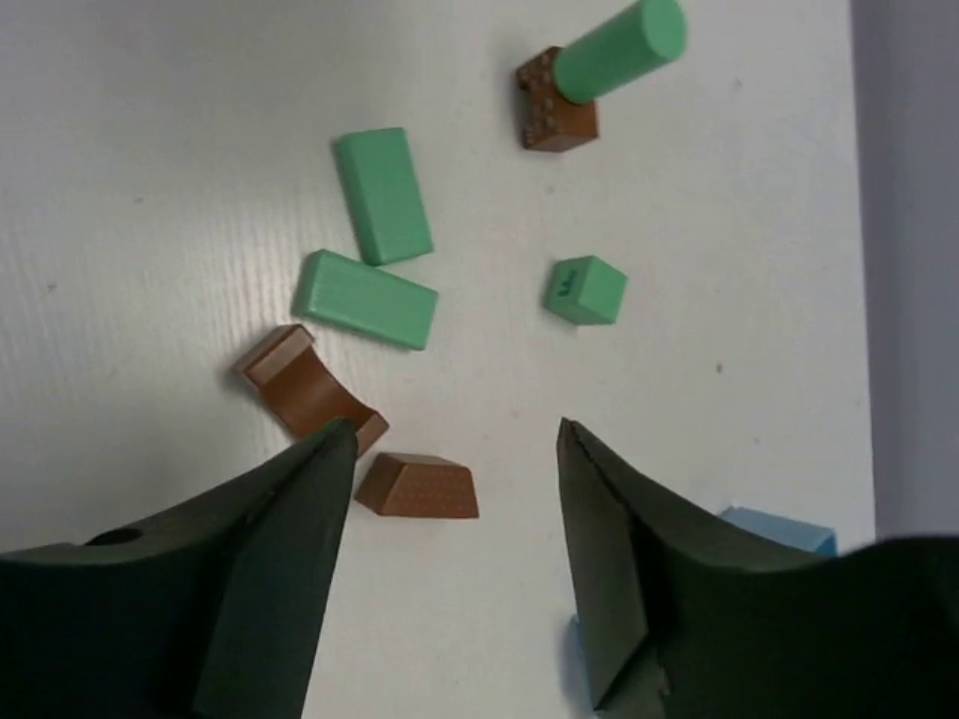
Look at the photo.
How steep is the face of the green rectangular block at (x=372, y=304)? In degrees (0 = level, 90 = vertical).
2 degrees

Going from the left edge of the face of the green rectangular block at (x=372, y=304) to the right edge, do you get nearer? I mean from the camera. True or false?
false

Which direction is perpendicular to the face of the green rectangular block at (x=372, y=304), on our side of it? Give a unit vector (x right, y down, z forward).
(0.53, -0.01, -0.84)

